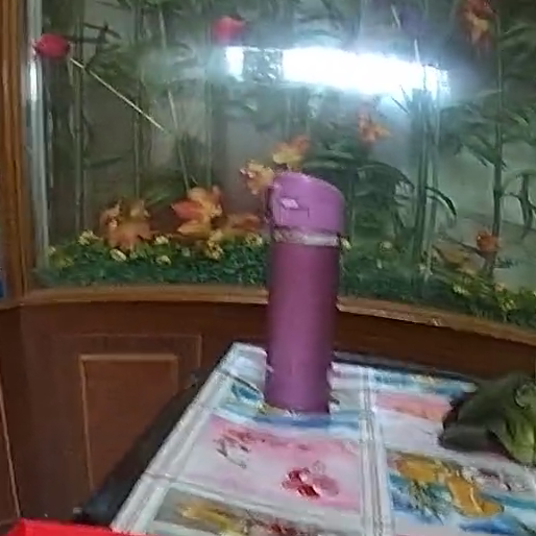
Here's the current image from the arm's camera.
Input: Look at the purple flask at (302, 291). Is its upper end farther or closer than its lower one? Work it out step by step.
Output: Ends: upper (306, 173); lower (296, 412)
Axis, lower to upper (right, down, forward): [0.04, -0.99, -0.11]
Result: closer
